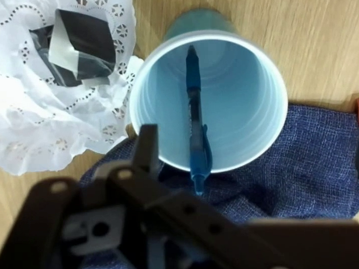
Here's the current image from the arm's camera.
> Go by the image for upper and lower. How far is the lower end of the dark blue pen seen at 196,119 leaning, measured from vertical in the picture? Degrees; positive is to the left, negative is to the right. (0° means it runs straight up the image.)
-5
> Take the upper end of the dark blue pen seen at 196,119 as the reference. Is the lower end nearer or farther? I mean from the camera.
Nearer.
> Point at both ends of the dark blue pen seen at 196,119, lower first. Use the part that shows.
203,194 and 190,46
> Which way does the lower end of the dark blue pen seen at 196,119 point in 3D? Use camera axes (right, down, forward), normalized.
x=0.04, y=0.82, z=-0.57
